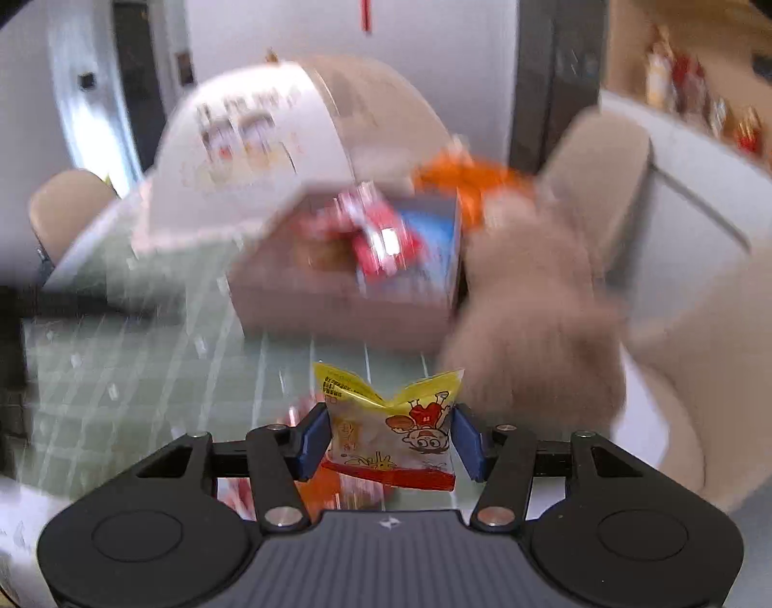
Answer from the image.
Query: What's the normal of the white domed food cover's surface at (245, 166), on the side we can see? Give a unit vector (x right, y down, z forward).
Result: x=0.01, y=0.11, z=-0.99
